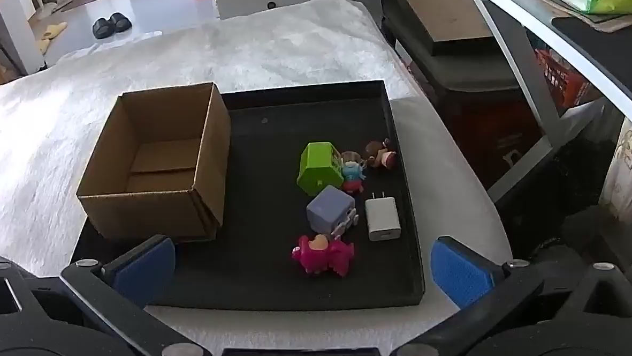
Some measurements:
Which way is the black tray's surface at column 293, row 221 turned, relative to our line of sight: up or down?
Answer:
Up
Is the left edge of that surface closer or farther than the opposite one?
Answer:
Farther
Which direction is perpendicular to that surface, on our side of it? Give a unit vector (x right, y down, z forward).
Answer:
x=-0.08, y=-0.66, z=-0.75
